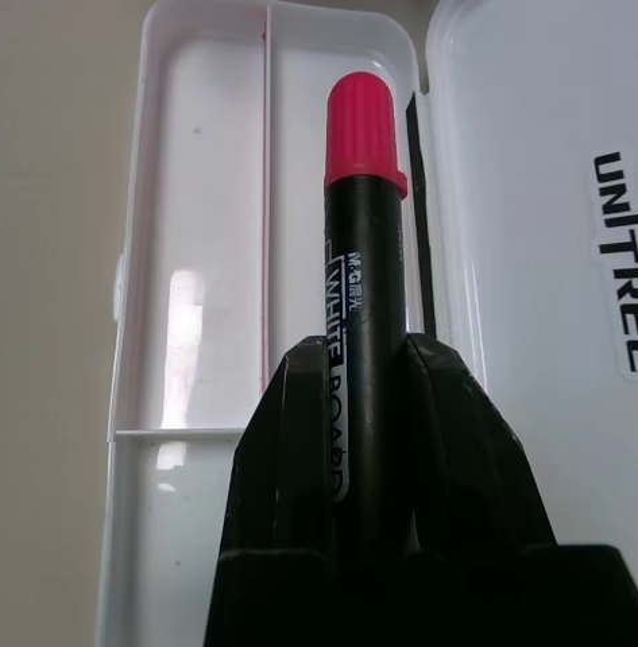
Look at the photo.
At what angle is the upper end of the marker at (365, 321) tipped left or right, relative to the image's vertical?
1° left

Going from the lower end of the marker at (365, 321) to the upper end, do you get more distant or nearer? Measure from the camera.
More distant

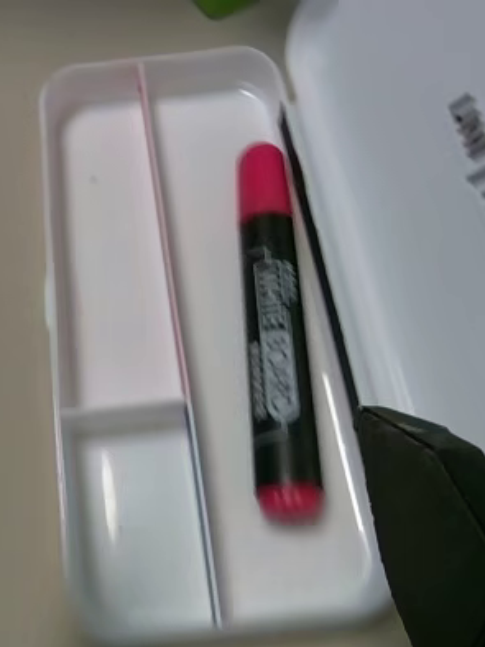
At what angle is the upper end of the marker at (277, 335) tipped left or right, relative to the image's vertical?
4° left

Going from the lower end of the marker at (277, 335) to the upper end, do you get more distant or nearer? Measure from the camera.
More distant

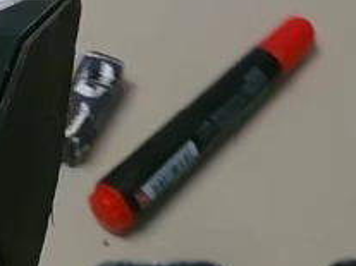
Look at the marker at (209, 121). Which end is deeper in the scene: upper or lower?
The upper end

